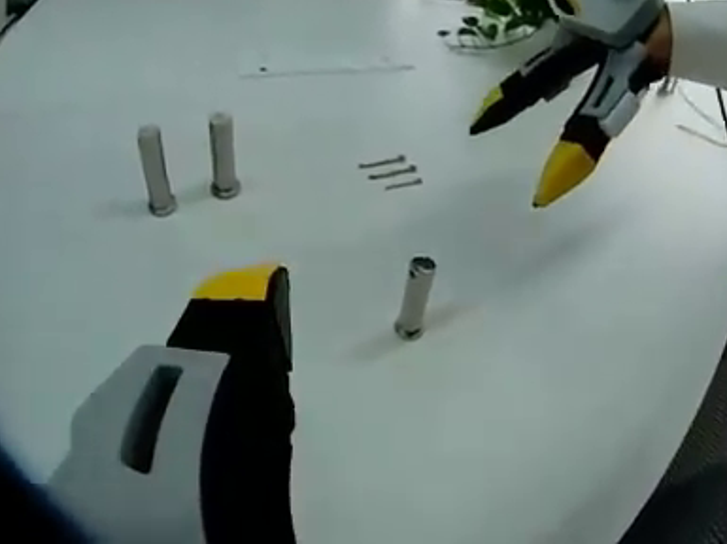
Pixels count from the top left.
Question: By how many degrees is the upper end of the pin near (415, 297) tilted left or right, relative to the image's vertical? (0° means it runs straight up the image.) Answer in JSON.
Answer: {"direction": "right", "degrees": 13}

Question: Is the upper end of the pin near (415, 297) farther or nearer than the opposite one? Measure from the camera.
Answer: Nearer.

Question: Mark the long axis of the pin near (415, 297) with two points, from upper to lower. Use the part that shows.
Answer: (425, 256) and (406, 339)

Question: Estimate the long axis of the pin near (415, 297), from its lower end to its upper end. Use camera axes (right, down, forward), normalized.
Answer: x=0.08, y=-0.66, z=-0.75

